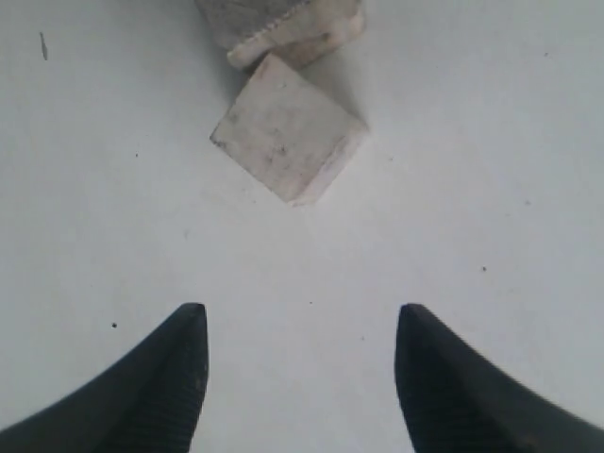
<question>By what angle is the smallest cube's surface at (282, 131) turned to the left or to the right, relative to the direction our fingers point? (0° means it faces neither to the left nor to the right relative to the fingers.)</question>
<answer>Left by 14 degrees</answer>
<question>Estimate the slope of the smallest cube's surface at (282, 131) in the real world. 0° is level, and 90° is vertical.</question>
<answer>2 degrees</answer>
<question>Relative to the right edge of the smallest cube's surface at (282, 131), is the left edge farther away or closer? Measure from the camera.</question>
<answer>Farther away</answer>
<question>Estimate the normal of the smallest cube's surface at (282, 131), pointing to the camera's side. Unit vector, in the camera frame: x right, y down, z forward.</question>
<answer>[-0.20, 0.06, -0.98]</answer>
